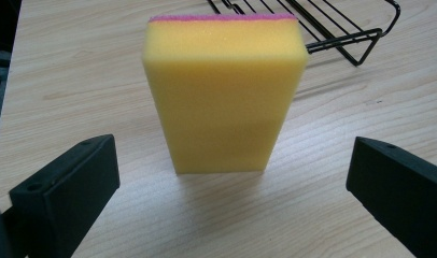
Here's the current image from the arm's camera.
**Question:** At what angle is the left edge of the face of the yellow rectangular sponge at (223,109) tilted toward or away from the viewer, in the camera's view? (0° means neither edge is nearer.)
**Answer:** toward the viewer by 6 deg

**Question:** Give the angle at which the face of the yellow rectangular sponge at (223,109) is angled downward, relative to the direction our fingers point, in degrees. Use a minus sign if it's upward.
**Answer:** 37

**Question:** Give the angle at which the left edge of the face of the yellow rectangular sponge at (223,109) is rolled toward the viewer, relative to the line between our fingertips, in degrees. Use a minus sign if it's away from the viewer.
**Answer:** 2

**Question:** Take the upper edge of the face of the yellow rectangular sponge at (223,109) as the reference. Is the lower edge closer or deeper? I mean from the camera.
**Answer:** deeper

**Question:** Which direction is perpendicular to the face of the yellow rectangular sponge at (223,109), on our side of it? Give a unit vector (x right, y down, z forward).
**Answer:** x=0.06, y=0.81, z=-0.58

